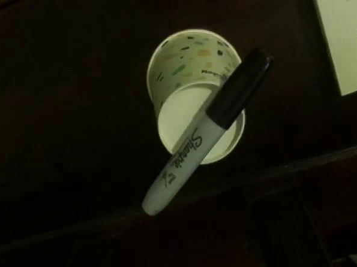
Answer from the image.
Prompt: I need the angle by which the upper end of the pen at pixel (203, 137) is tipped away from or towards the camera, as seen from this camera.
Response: 15° towards

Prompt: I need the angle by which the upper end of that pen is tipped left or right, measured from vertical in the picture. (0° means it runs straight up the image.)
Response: 36° right

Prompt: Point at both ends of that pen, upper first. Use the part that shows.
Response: (264, 53) and (147, 213)

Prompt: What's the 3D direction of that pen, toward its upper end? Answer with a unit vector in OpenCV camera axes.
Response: (0.55, -0.79, -0.27)

